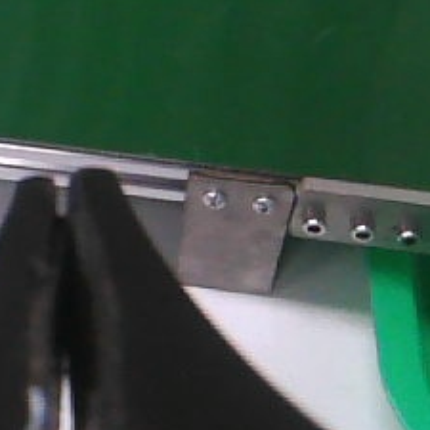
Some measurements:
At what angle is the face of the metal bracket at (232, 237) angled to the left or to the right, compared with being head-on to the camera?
5 degrees to the left
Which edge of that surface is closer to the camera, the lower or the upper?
the upper edge
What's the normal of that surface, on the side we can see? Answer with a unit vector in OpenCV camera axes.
(-0.05, 0.85, -0.52)
